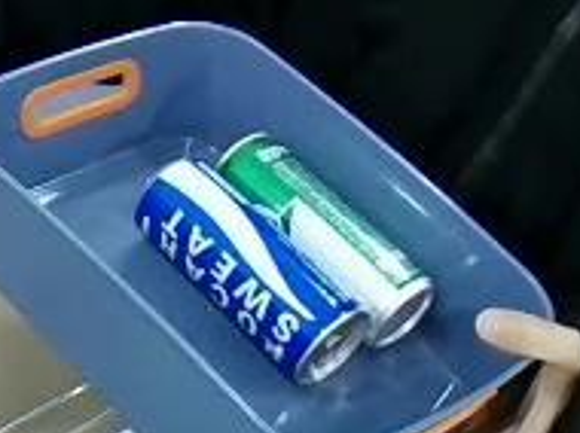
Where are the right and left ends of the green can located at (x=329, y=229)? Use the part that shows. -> (x=420, y=318) and (x=234, y=143)
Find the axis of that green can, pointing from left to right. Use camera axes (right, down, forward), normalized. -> [0.65, 0.62, -0.44]
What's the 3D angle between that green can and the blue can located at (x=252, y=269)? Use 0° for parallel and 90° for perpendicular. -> 4 degrees.
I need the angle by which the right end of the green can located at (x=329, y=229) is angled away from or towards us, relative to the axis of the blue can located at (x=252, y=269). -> 4 degrees towards.
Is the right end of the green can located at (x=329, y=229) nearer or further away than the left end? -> Nearer.
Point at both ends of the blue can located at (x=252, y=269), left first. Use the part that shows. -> (x=156, y=178) and (x=345, y=362)
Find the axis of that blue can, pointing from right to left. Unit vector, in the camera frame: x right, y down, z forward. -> [-0.67, -0.64, 0.37]
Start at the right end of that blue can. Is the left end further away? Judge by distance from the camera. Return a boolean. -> True
